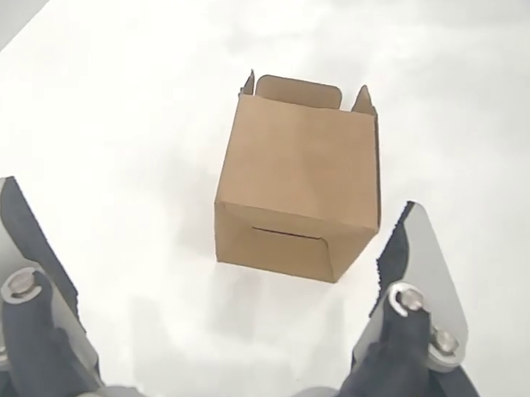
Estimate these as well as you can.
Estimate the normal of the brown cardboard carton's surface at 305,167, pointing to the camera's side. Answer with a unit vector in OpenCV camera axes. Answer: [0.11, -0.50, -0.86]
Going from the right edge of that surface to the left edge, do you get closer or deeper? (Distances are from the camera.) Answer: closer
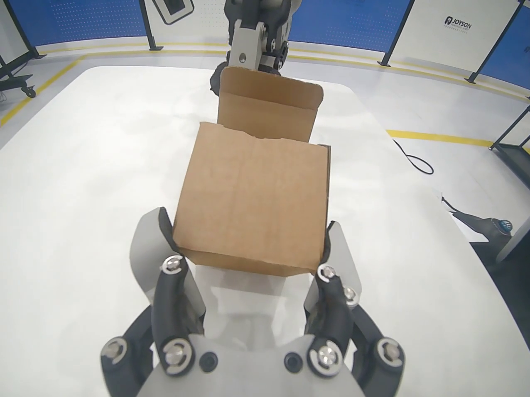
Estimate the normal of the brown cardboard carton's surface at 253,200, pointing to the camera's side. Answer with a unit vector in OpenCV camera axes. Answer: [0.10, -0.44, -0.89]
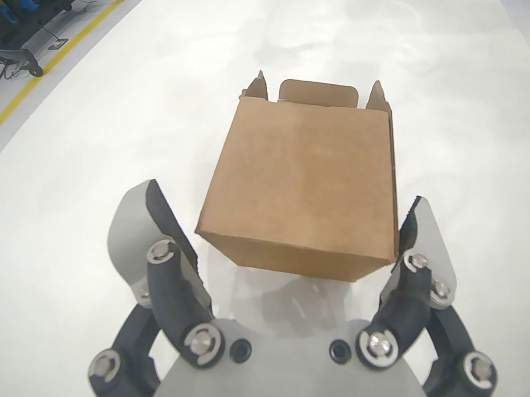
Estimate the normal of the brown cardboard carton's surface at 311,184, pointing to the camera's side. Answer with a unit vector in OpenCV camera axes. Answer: [-0.16, -0.37, -0.91]
